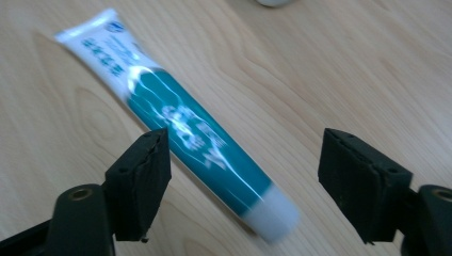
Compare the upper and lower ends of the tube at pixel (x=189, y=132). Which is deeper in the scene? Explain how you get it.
Ends: upper (x=76, y=18); lower (x=289, y=233)
Axis, lower to upper (right, down, forward): x=-0.71, y=-0.69, z=0.16
Result: the upper end
